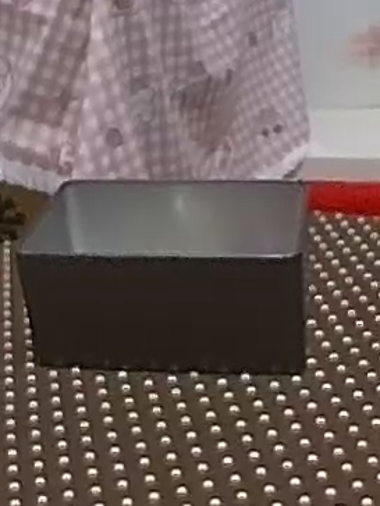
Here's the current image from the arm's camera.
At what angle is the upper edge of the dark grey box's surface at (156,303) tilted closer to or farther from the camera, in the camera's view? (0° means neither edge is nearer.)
closer to the camera by 31 deg
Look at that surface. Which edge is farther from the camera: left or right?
the left edge
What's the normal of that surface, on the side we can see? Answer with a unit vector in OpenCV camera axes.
(-0.15, 0.46, -0.88)
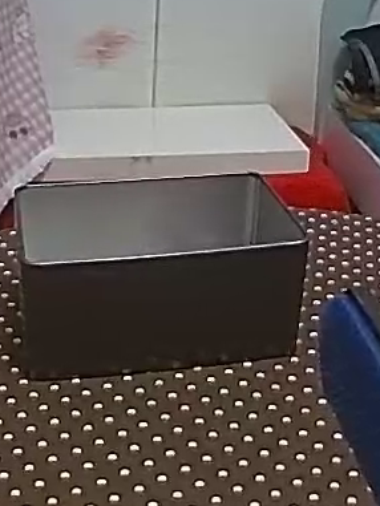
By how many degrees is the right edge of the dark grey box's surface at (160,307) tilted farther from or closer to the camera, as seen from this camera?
farther from the camera by 13 deg
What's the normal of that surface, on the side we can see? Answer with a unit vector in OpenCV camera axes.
(0.24, 0.44, -0.86)
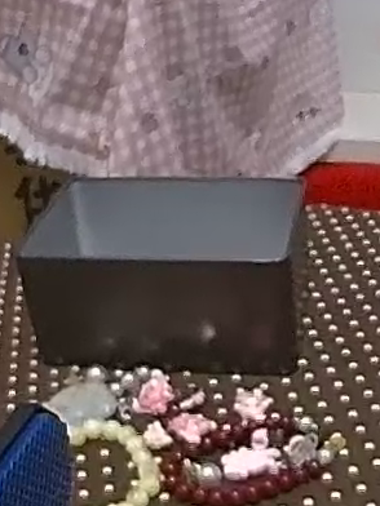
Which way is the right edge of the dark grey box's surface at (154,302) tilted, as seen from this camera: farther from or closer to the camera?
closer to the camera
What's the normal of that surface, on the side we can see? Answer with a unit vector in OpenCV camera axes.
(-0.21, 0.48, -0.85)
